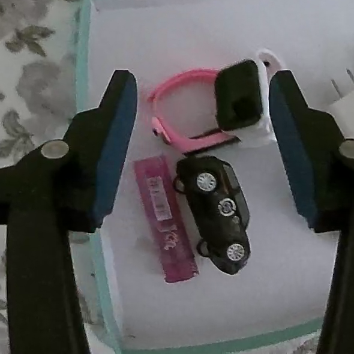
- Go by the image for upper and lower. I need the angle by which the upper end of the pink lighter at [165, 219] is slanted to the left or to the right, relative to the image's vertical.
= Left by 18 degrees
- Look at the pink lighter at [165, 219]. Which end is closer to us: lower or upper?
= Upper
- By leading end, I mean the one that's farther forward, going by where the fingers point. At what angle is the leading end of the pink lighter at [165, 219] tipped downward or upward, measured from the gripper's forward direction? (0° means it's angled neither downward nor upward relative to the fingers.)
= Up by 51 degrees
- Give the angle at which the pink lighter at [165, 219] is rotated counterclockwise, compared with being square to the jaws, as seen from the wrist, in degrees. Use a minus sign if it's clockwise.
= 20
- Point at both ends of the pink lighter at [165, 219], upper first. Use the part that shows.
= [146, 158] and [185, 280]
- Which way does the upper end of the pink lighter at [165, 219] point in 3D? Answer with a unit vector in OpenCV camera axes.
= [-0.27, -0.96, -0.09]
